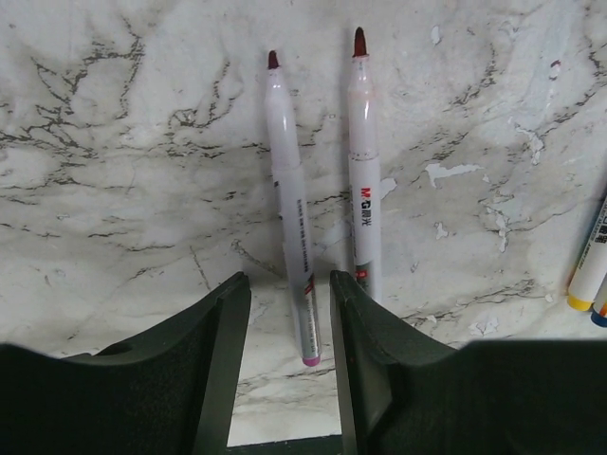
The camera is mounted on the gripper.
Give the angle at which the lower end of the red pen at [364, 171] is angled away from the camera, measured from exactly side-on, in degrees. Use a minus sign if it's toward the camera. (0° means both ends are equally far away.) 32
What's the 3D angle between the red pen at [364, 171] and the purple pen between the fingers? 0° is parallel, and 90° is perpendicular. 5 degrees
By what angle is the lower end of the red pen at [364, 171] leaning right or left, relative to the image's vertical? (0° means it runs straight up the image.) right by 3 degrees
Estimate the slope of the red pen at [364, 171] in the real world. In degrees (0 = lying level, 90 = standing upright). 1 degree
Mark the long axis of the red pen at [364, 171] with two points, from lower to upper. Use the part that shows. [370, 302] and [357, 28]
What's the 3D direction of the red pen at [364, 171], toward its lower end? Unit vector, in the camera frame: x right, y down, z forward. [0.14, 0.80, 0.58]
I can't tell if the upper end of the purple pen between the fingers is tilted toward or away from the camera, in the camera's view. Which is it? toward
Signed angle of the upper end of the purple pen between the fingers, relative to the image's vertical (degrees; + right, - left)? -7
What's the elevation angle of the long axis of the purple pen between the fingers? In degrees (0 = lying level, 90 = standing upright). 3 degrees
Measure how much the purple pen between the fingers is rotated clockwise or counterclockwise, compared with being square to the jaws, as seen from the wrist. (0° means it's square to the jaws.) counterclockwise by 6 degrees
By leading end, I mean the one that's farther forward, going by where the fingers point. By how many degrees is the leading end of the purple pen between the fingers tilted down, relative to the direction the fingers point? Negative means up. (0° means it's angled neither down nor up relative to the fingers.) -72
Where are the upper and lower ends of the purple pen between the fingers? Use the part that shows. [271, 50] and [313, 366]
